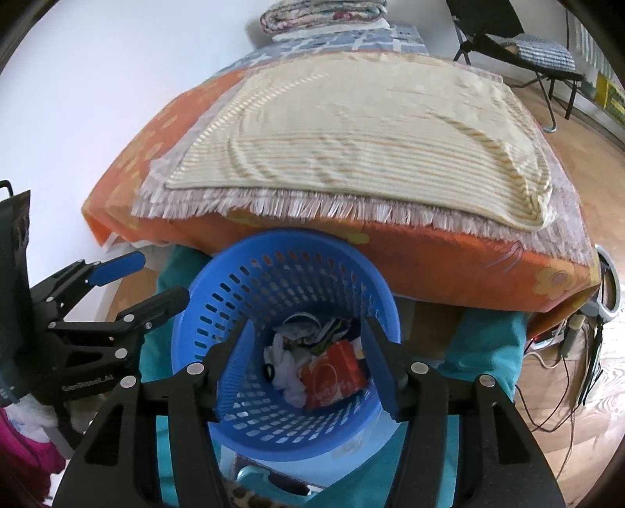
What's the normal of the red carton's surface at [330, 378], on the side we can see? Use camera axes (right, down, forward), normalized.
[-0.83, -0.13, -0.55]

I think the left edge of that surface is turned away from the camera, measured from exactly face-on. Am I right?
Yes.

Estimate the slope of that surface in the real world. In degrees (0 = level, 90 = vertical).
45 deg.

